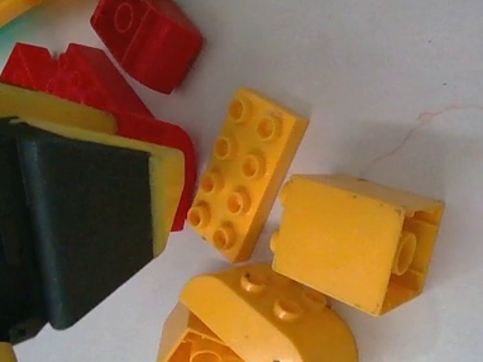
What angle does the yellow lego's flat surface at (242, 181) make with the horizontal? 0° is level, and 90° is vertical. 0 degrees.
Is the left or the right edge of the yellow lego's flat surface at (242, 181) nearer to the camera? The right edge.
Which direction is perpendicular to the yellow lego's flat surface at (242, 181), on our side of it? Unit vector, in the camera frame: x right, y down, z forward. (-0.65, 0.02, -0.76)
